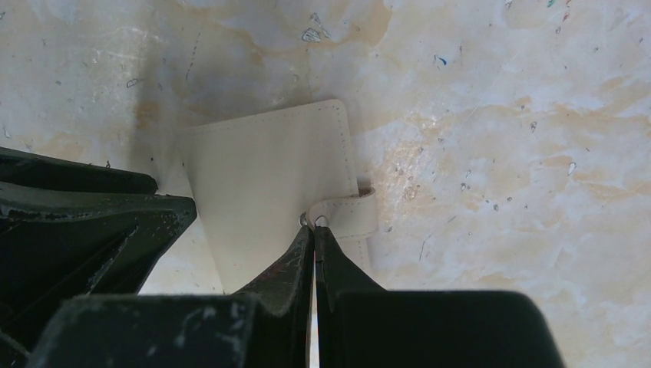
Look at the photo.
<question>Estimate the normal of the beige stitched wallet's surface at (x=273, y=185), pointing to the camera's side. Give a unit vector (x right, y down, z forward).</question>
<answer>x=0.02, y=0.27, z=-0.96</answer>
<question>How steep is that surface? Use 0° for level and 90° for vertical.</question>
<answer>4 deg.</answer>
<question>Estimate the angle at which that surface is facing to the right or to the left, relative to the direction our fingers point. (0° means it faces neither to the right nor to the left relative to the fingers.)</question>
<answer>1 deg right.</answer>
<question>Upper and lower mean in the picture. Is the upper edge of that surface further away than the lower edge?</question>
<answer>No.</answer>
